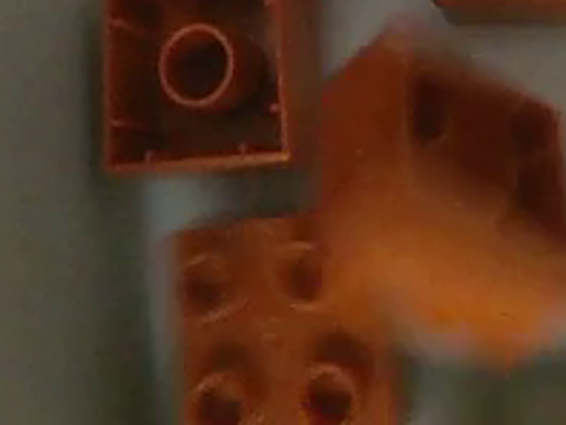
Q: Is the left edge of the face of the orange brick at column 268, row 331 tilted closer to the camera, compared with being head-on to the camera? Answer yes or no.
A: No
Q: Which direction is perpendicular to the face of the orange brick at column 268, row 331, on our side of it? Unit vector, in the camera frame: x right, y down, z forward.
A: (-0.20, -0.01, -0.98)
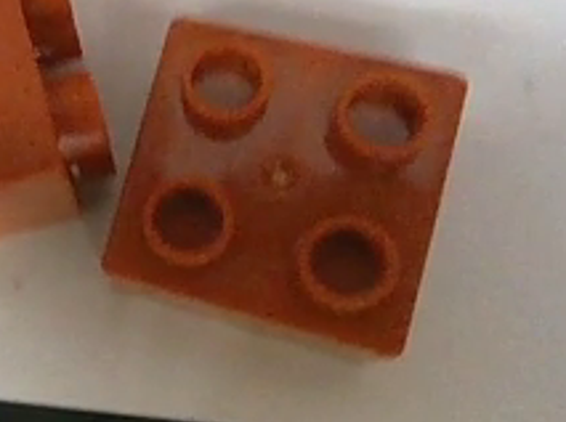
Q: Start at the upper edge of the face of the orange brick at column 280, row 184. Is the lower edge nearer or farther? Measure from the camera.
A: Nearer
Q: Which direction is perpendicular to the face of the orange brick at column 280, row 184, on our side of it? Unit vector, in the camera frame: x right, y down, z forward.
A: (0.11, -0.17, -0.98)
